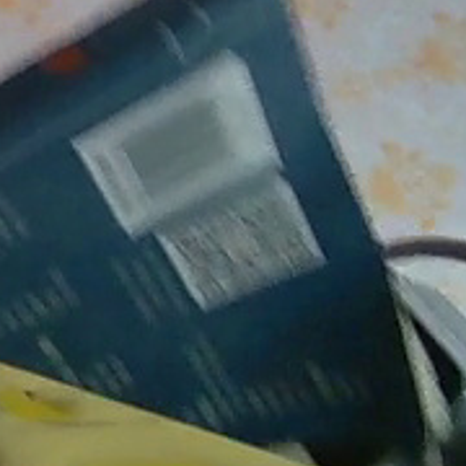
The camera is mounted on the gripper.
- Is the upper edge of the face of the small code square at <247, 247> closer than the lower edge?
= yes
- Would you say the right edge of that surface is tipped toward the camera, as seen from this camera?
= no
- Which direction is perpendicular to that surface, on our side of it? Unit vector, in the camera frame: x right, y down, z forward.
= (0.48, 0.68, -0.56)
